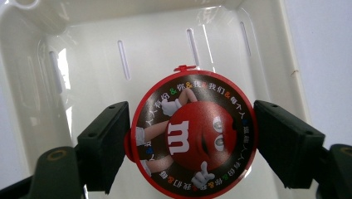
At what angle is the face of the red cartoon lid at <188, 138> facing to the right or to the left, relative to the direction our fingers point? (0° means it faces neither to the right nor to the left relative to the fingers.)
to the right by 4 degrees
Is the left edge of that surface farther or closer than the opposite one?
closer
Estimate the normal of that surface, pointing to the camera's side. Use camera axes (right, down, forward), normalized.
[0.08, 0.00, -1.00]
